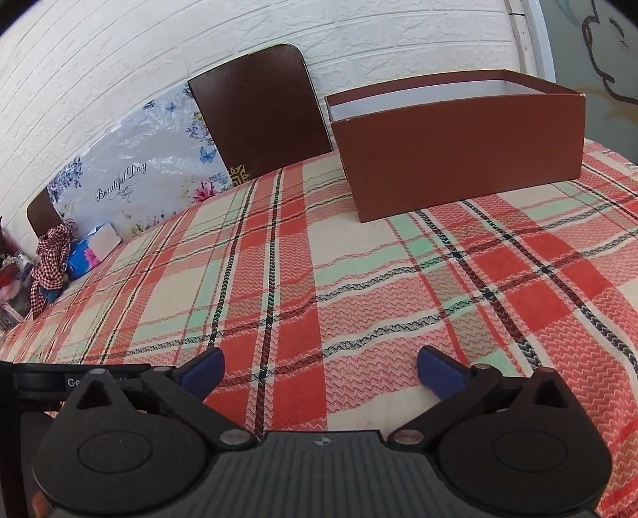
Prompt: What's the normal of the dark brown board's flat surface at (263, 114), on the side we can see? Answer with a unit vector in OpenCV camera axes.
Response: (0.05, 0.51, -0.86)

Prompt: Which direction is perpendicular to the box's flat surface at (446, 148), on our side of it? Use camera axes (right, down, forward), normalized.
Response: (0.02, 0.67, -0.74)

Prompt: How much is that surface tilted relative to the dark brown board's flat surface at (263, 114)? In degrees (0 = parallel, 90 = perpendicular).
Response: 11°

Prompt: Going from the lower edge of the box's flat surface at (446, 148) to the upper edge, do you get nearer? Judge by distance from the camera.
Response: Yes

